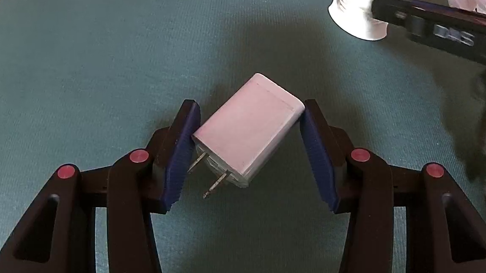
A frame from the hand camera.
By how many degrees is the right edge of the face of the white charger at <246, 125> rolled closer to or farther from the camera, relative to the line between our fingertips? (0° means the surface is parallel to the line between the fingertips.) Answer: 2° farther from the camera
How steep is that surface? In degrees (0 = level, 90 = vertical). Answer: 7°
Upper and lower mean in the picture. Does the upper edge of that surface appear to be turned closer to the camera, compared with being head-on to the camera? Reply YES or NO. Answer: NO
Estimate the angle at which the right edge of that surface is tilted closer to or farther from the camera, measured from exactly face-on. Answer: 2° farther from the camera
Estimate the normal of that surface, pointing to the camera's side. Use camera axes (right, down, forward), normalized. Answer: x=0.02, y=-0.32, z=-0.95
